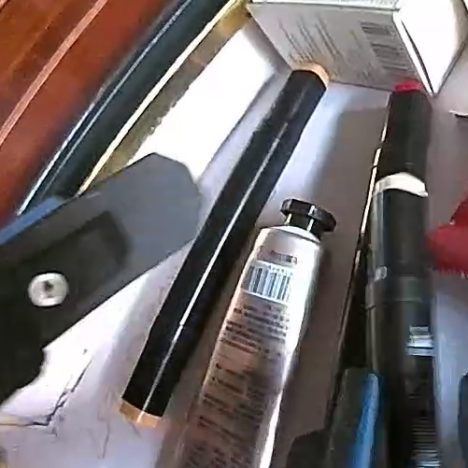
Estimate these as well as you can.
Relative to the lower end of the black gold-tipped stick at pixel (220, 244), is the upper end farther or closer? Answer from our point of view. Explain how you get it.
Ends: upper (316, 73); lower (137, 420)
Axis, lower to upper (right, down, forward): x=0.45, y=-0.86, z=0.25
Result: farther
